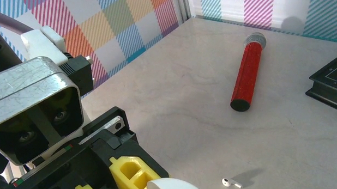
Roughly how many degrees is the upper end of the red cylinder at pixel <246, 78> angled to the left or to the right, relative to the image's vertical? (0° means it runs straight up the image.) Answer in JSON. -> {"direction": "right", "degrees": 13}
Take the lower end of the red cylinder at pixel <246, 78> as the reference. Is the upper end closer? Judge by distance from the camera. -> No.
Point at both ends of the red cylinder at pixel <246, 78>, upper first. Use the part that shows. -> <255, 42> and <238, 111>
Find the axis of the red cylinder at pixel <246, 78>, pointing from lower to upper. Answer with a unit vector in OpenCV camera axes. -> x=0.34, y=-0.72, z=0.61
